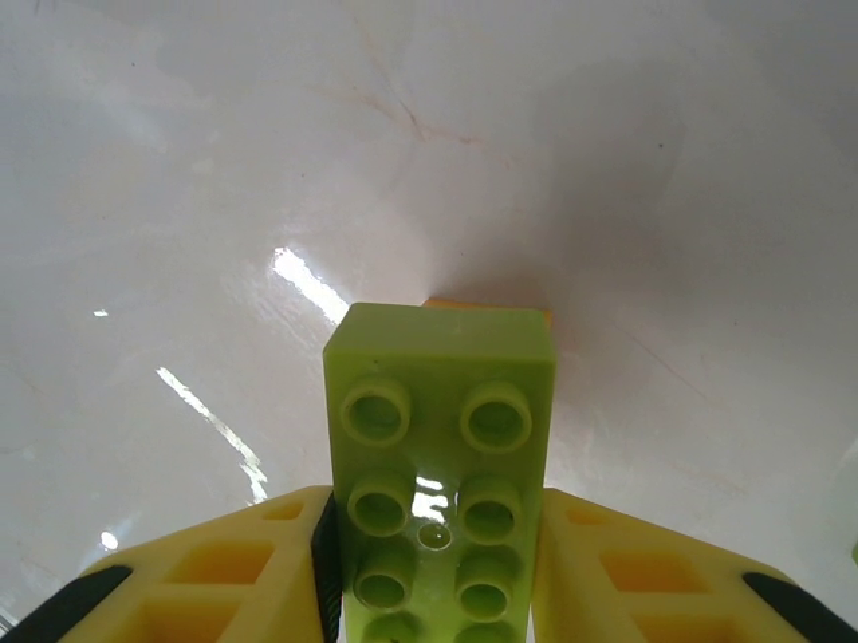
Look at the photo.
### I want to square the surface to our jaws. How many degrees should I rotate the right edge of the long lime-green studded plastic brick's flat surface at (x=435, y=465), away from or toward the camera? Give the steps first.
Normal (right, down, forward): (-0.10, 0.31, -0.94)
Line between the fingertips: (1.00, 0.01, 0.00)
Result: Turn it 6 degrees away from the camera

